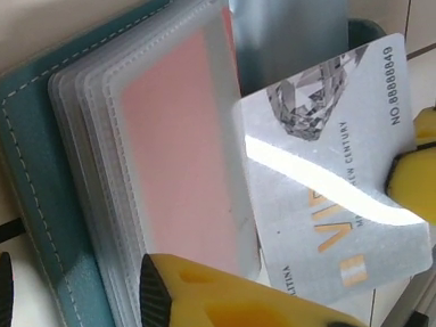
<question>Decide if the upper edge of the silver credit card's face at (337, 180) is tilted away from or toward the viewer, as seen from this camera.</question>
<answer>Toward the viewer</answer>
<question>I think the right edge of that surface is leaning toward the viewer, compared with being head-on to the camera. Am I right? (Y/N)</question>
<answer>N</answer>
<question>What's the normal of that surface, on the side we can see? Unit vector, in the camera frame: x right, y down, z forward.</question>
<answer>[0.38, 0.42, -0.82]</answer>
